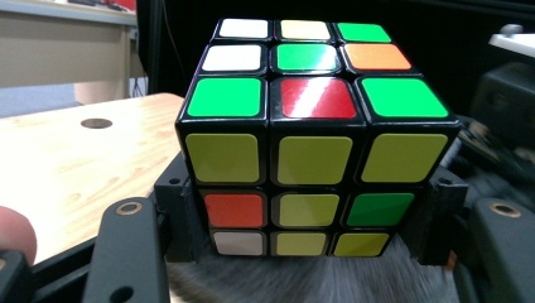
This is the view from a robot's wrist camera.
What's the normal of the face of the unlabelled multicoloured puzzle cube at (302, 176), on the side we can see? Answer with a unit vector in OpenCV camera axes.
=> x=-0.02, y=0.65, z=-0.76
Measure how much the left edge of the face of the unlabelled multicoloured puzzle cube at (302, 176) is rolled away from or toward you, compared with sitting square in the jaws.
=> away by 1°
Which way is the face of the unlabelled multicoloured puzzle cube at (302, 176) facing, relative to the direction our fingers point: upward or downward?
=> down
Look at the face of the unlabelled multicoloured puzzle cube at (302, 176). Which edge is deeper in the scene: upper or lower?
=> lower
